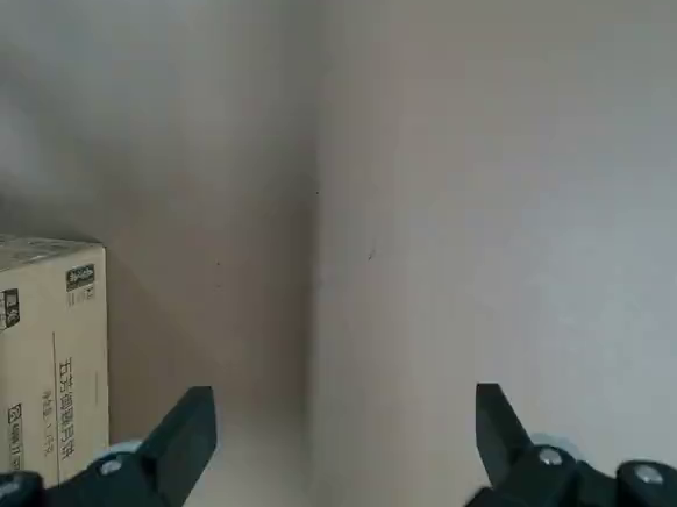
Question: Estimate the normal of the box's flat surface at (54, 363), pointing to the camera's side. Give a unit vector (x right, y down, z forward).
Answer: (0.99, 0.11, -0.12)

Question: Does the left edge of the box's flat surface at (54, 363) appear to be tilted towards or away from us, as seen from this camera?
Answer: Towards us

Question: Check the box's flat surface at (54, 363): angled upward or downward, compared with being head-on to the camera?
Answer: Downward

